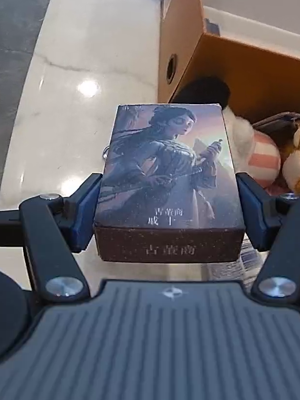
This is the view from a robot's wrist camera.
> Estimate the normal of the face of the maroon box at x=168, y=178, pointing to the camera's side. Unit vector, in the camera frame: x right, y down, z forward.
[-0.04, -0.59, -0.80]
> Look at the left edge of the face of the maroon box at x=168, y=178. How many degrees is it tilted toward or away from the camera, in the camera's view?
0 degrees
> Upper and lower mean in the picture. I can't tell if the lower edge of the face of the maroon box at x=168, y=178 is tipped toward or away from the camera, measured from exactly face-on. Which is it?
Toward
